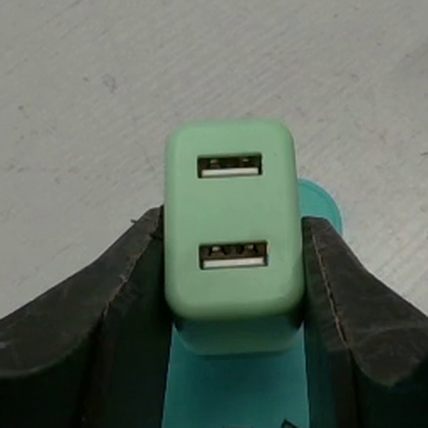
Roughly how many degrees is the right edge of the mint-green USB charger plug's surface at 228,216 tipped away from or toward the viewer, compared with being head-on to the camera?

3° toward the viewer

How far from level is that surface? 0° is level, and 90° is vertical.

3°

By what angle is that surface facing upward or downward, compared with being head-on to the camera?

21° upward

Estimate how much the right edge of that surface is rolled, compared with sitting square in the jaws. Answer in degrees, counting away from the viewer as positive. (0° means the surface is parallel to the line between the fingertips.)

1

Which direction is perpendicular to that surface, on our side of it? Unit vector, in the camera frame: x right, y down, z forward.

x=-0.07, y=-0.37, z=-0.93

